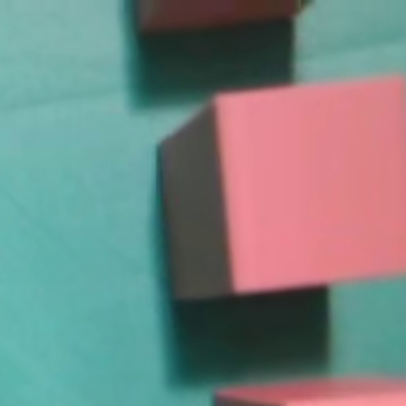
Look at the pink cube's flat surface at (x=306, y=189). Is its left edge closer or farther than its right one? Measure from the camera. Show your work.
Normal (right, down, forward): (0.35, -0.14, -0.93)
Result: closer

